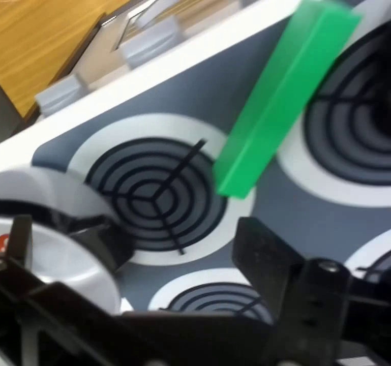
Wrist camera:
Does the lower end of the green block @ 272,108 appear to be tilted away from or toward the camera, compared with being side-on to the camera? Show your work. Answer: Ends: lower 225,197; upper 329,0
Axis, upper to lower (right, down, forward): [-0.35, 0.81, 0.46]
Result: away
